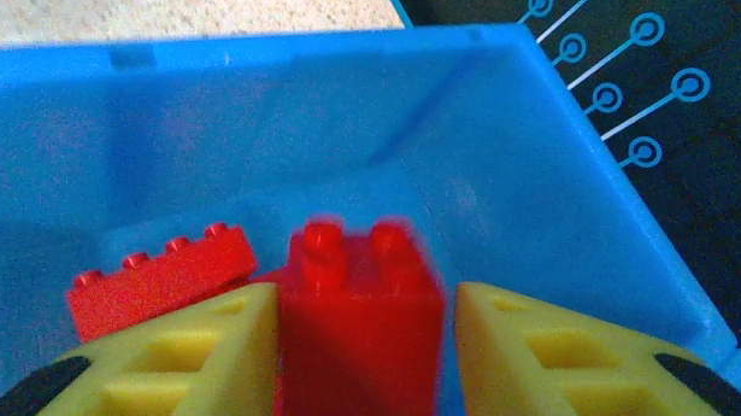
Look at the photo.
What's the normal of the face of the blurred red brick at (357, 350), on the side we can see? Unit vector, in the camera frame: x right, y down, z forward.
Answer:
[0.03, 0.38, -0.92]
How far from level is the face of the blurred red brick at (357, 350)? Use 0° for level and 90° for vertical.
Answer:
52 deg
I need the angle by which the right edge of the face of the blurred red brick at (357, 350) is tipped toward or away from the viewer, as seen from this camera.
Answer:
0 deg
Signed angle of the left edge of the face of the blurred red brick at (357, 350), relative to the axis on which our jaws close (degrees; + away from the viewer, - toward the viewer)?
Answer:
-1
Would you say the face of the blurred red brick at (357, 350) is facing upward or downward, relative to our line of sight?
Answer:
Down
